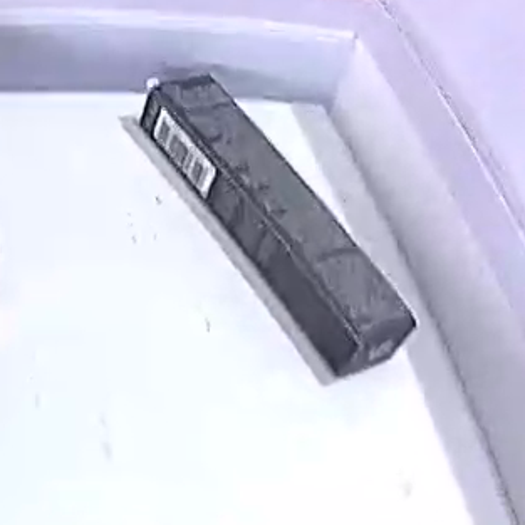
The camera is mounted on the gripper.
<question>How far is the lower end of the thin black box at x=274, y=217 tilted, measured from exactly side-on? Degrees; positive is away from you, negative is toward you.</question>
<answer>-26</answer>
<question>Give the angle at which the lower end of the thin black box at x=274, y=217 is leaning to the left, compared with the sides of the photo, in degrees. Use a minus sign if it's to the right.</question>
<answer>-38</answer>
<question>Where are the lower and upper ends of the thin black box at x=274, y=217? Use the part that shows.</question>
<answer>x=381, y=361 and x=158, y=79</answer>
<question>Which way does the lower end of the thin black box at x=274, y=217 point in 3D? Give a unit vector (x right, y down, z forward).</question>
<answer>(0.54, 0.73, -0.41)</answer>
